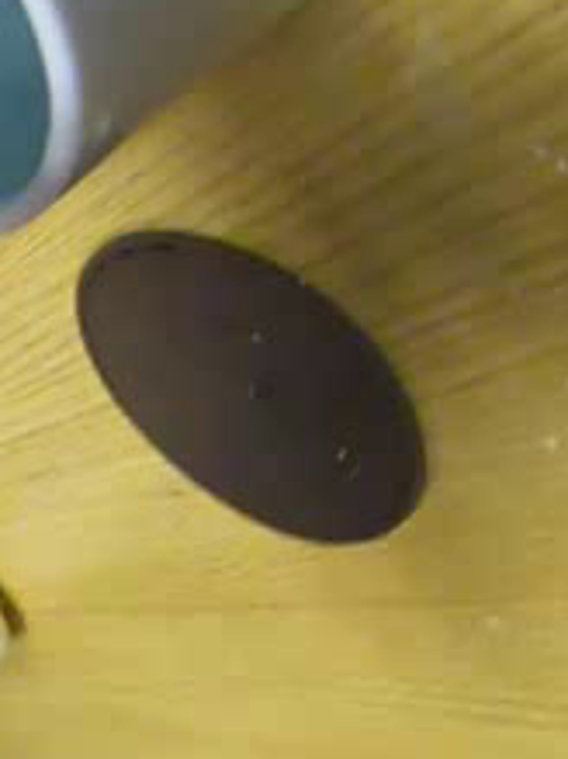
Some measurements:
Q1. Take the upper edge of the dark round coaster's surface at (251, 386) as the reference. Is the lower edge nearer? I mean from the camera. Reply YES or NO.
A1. NO

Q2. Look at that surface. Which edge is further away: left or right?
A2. left

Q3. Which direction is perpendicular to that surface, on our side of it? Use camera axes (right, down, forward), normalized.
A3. [-0.52, 0.60, -0.61]

